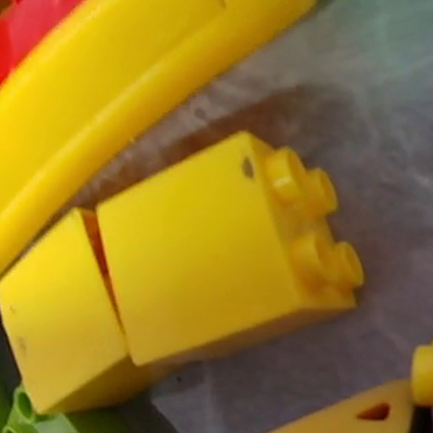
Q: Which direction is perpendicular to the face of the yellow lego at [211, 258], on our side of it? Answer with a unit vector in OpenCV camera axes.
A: (-0.51, -0.12, -0.85)
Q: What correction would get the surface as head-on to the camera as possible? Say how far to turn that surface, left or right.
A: Turn it 31 deg right
